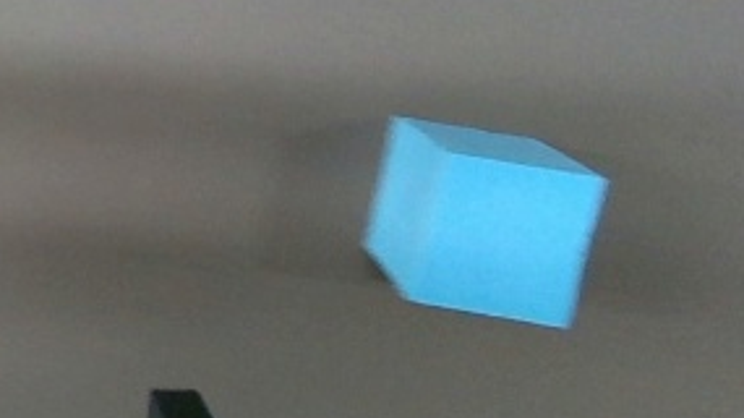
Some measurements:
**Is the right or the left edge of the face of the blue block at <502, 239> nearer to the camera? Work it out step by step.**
Normal (right, down, forward): (0.19, 0.22, -0.96)
Result: left

